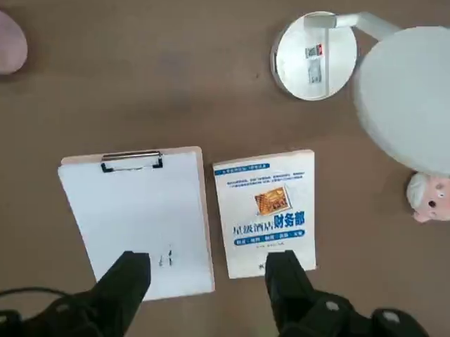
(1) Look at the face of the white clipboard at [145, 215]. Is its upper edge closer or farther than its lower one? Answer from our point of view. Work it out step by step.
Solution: Normal (right, down, forward): (0.09, 0.37, -0.93)
Result: closer
